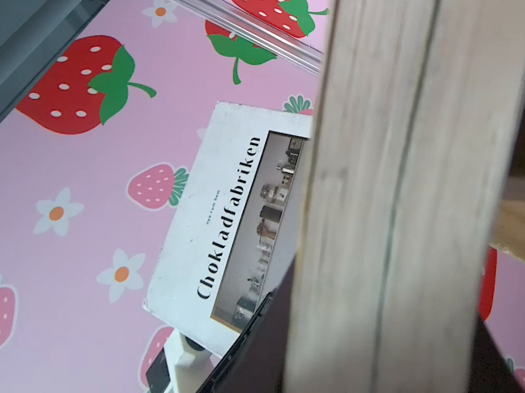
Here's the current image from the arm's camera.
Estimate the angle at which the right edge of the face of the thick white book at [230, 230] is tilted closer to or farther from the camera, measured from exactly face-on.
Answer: 42 degrees closer to the camera
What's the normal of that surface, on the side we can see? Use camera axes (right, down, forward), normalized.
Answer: [-0.62, -0.13, -0.78]
